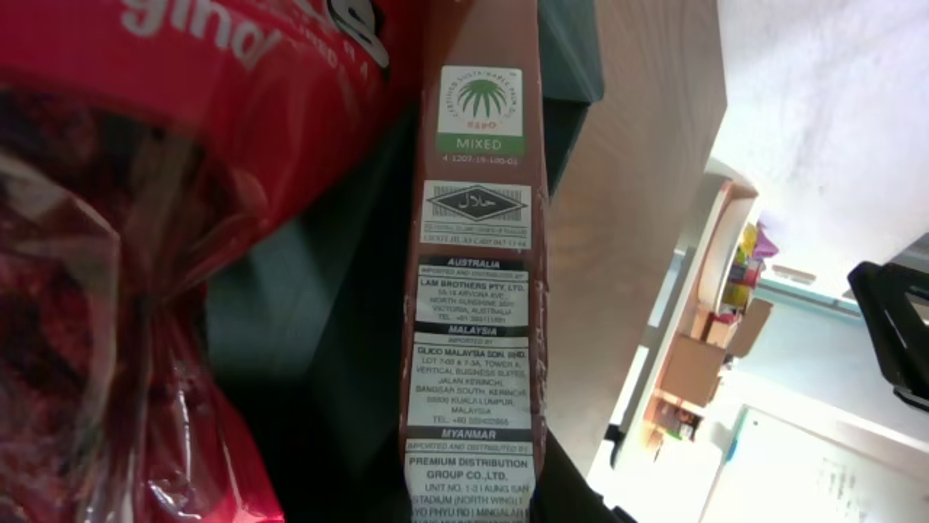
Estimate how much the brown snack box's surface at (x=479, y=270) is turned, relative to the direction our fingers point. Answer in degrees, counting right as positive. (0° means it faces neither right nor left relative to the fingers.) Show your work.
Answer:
Normal (right, down, forward): [0.06, -0.29, -0.96]
Fingers: [0.01, -0.44, 0.90]
Result: 5
